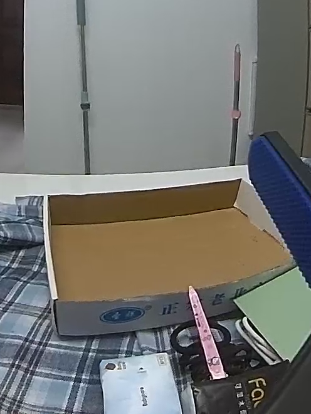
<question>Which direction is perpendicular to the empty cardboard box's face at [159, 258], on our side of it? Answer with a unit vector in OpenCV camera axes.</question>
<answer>(0.06, -0.88, -0.47)</answer>
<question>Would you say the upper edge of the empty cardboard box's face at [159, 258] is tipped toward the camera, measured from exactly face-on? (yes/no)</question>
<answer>no</answer>
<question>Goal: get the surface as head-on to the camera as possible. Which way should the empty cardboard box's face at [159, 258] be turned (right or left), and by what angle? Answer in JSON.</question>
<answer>{"turn": "left", "degrees": 8}</answer>
